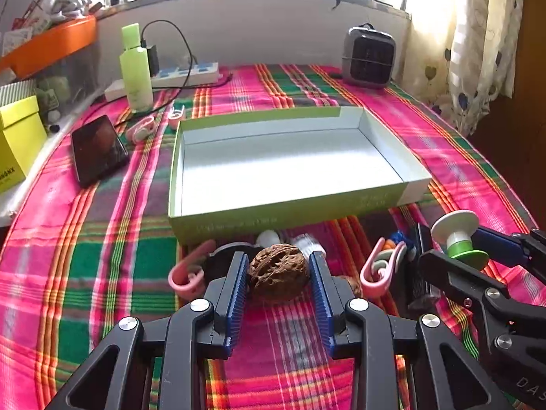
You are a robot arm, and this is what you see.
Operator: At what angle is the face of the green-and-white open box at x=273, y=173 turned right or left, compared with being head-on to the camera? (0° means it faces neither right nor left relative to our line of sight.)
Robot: 3° right.
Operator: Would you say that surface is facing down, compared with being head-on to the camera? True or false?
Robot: False.
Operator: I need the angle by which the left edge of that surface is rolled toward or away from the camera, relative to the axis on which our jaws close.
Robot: 2° toward the camera.
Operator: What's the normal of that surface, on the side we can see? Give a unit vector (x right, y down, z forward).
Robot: (0.04, -0.65, -0.76)
